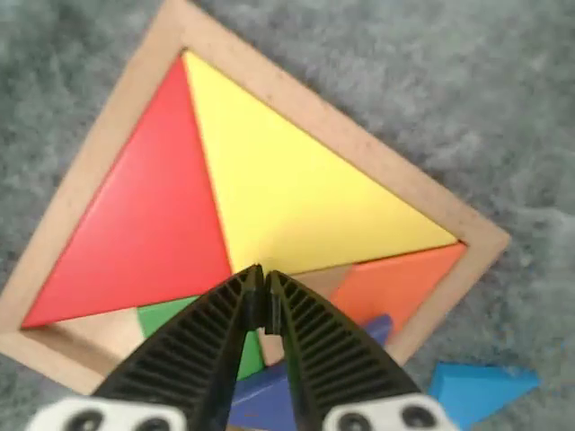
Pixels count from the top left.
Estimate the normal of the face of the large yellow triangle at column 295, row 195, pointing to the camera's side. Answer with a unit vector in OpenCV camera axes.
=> (-0.01, 0.27, -0.96)
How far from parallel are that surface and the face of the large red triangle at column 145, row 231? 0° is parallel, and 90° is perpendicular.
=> 1°
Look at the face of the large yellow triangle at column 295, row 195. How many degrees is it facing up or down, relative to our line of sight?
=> down by 13°
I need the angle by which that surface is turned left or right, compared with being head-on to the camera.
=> right by 1°
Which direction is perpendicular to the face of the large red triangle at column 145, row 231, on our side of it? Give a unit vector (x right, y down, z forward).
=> (0.00, 0.27, -0.96)
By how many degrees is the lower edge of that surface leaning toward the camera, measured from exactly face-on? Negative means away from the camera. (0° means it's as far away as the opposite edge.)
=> -19
